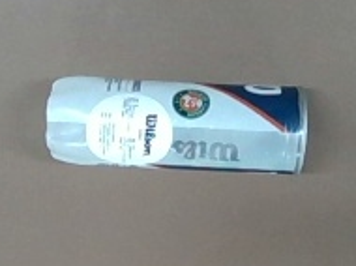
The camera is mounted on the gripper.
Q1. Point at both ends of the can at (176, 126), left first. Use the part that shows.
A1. (46, 116) and (306, 136)

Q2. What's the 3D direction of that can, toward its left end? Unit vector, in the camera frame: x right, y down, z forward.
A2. [-1.00, -0.08, 0.01]

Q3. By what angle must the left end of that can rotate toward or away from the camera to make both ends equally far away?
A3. turn it toward the camera by 1°

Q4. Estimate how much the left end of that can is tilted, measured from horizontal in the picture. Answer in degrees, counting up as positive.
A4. 4

